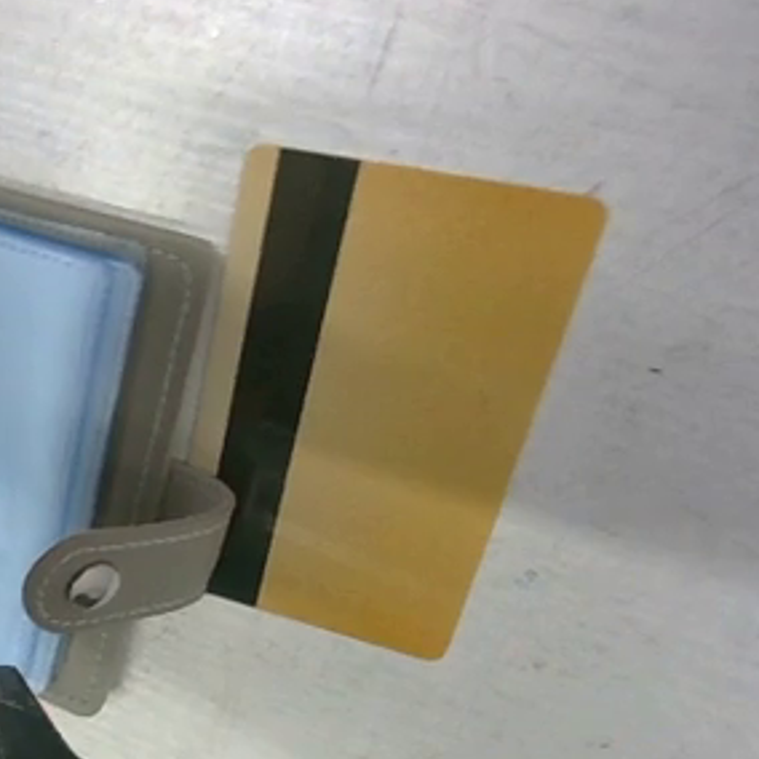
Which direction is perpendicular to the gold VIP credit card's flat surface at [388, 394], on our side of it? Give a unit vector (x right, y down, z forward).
[-0.13, 0.33, -0.94]
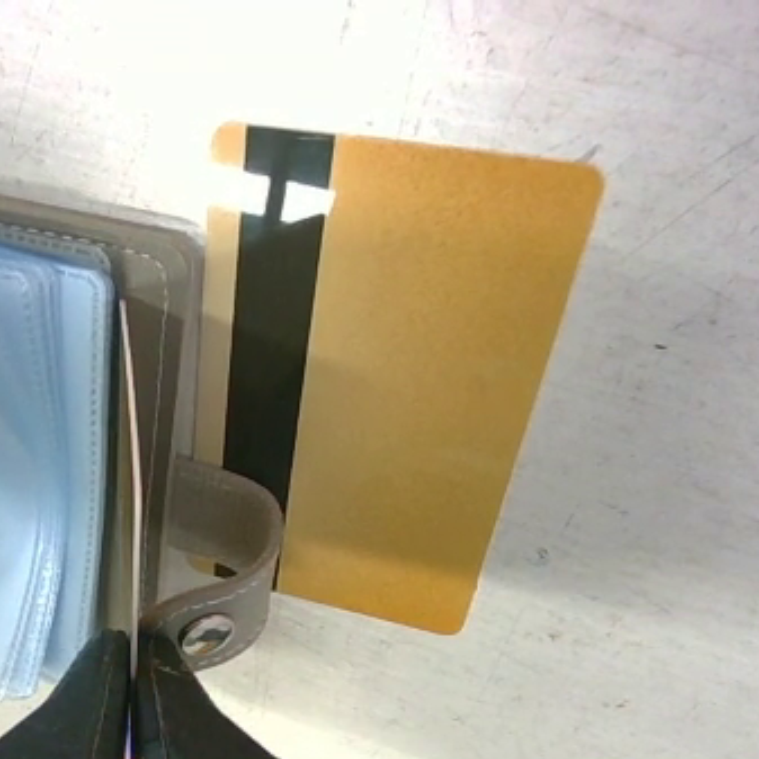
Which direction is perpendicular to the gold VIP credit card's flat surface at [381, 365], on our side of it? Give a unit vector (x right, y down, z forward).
[-0.15, 0.44, -0.89]
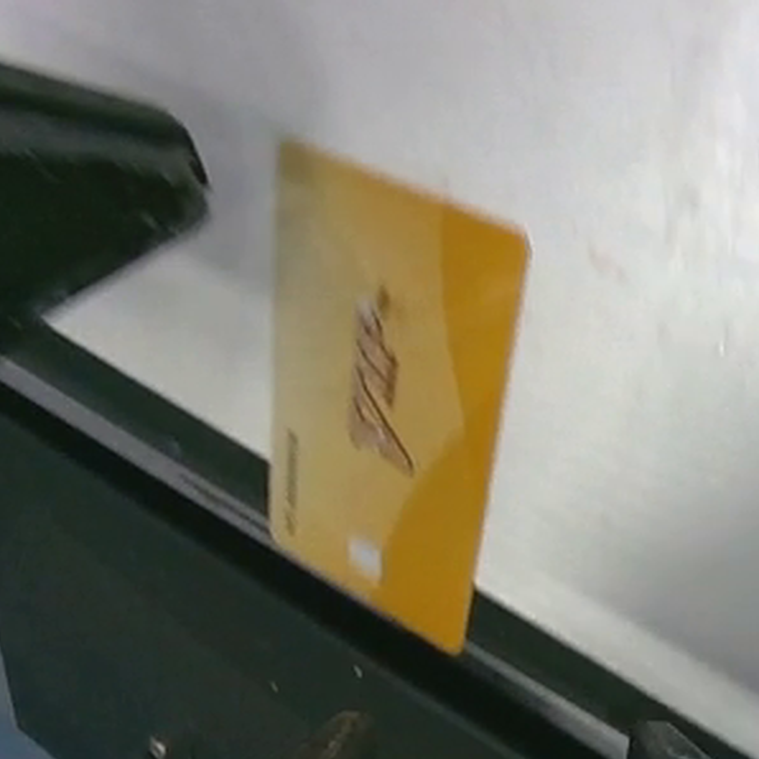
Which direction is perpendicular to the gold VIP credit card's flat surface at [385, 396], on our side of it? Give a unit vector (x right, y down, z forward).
[-0.67, 0.28, -0.68]
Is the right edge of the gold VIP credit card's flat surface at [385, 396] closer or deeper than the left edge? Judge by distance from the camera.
Closer.
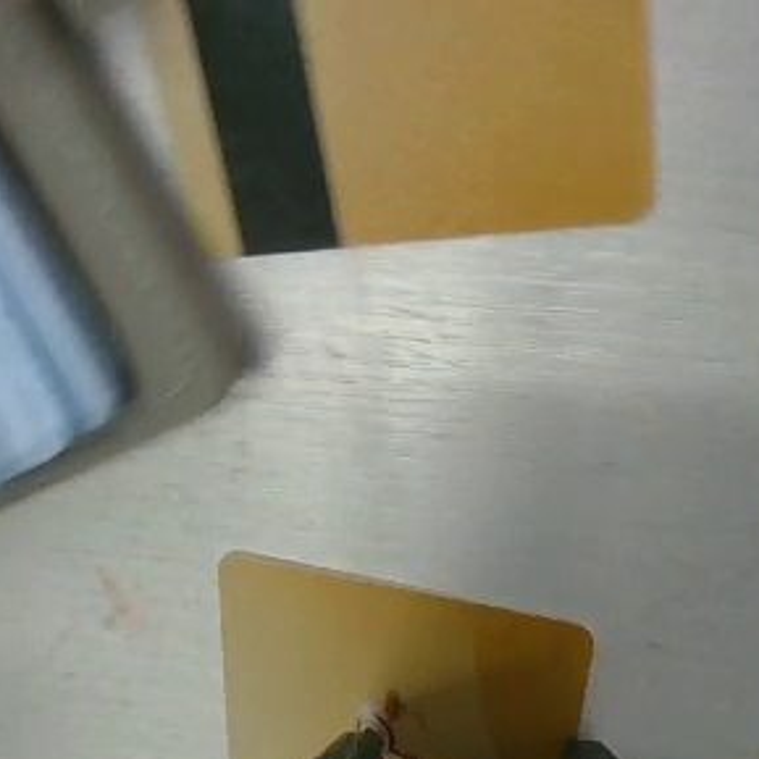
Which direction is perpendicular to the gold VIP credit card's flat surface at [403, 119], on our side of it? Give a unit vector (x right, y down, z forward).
[-0.31, 0.31, -0.90]
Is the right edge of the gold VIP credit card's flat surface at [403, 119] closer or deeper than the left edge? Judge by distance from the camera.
Closer.
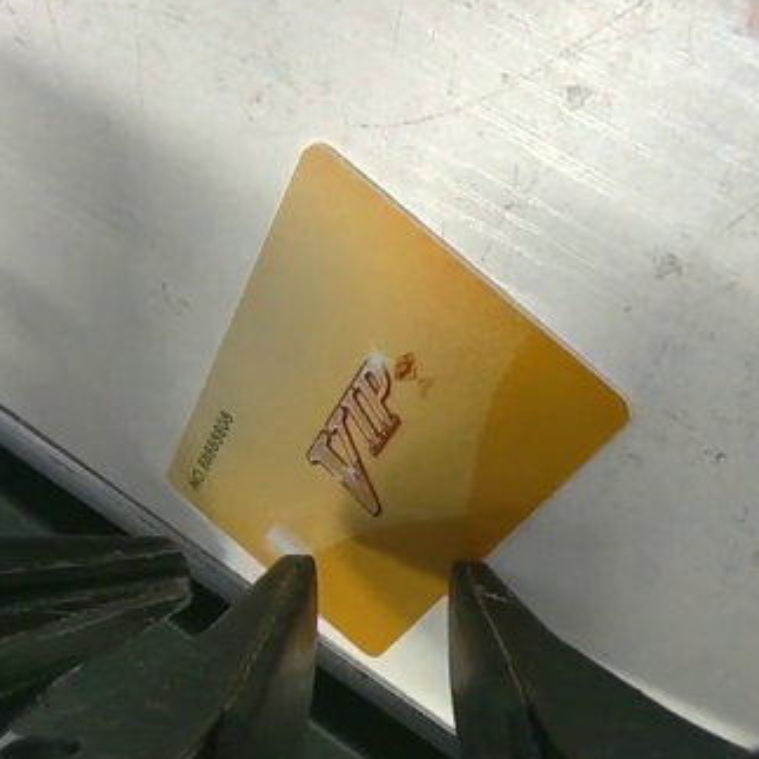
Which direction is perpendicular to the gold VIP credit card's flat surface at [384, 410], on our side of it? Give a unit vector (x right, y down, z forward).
[-0.53, 0.49, -0.69]
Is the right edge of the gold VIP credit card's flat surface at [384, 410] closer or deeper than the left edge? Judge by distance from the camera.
Closer.
